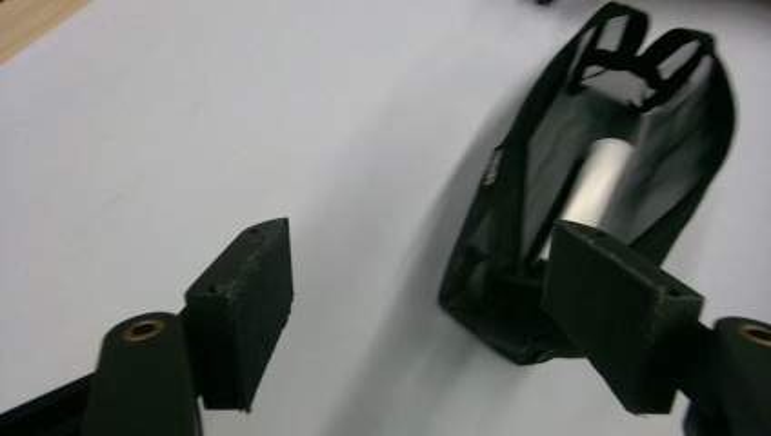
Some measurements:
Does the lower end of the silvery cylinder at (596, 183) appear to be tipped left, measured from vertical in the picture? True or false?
true
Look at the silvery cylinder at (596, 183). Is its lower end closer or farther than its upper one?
closer
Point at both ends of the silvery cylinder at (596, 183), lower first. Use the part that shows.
(576, 225) and (617, 139)
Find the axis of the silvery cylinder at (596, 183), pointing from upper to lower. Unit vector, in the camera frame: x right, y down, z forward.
[-0.51, 0.83, -0.24]
